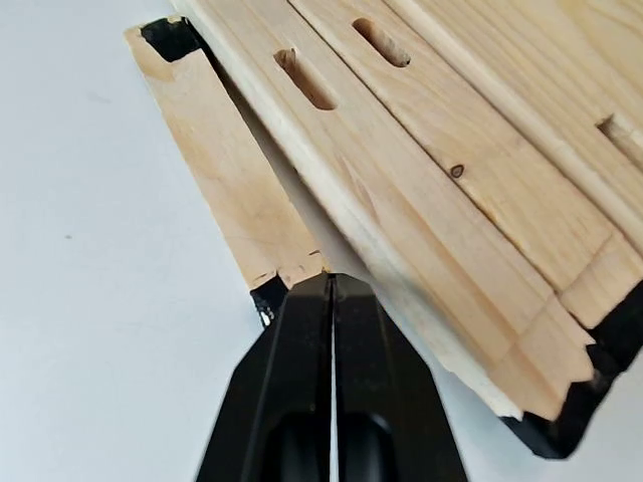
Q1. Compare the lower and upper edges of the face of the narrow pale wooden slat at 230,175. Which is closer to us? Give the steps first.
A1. Normal (right, down, forward): (-0.05, -0.38, -0.92)
Result: Lower.

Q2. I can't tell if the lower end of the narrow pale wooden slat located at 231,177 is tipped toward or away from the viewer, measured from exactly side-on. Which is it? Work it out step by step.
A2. Ends: lower 292,289; upper 146,21
Axis, upper to lower (right, down, forward): (0.49, 0.80, -0.36)
Result: Toward.

